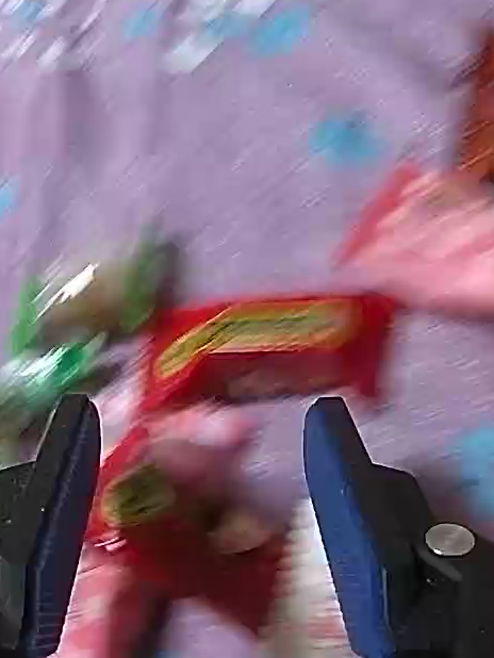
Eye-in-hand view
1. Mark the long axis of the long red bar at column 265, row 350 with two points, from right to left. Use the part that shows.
column 399, row 333 and column 130, row 364
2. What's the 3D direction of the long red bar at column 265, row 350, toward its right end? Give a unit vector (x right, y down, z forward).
(0.96, -0.12, -0.24)
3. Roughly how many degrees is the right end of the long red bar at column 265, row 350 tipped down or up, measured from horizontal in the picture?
7 degrees up
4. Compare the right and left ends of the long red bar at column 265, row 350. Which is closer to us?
right
